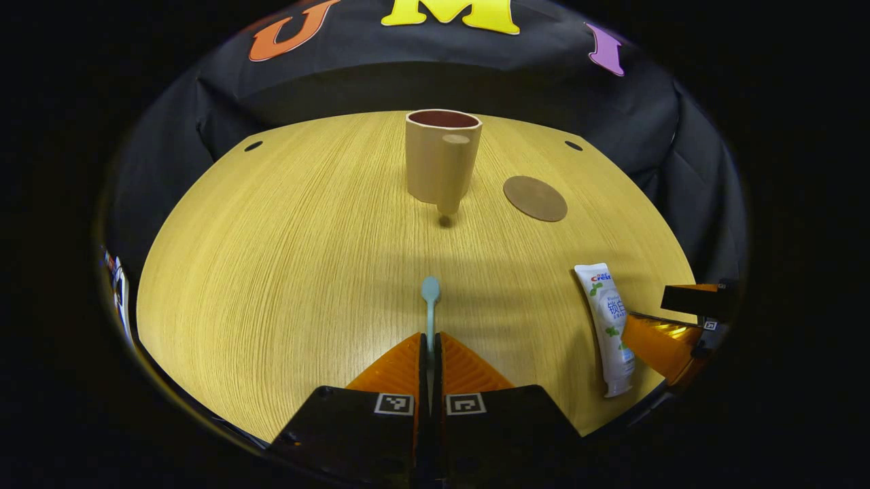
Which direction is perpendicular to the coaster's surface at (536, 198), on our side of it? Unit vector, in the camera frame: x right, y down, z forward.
(0.07, -0.55, -0.83)

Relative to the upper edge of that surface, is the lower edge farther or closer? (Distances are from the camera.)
closer

